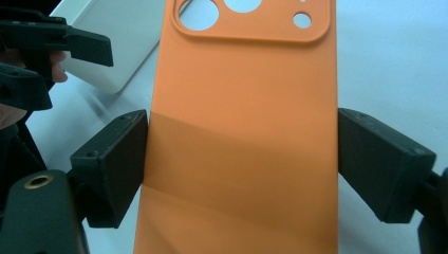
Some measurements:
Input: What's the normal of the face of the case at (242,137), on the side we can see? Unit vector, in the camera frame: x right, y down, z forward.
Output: x=-0.02, y=-0.08, z=-1.00
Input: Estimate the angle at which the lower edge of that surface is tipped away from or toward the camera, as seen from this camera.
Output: 2 degrees toward the camera
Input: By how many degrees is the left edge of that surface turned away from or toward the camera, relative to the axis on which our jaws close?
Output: 1 degree away from the camera
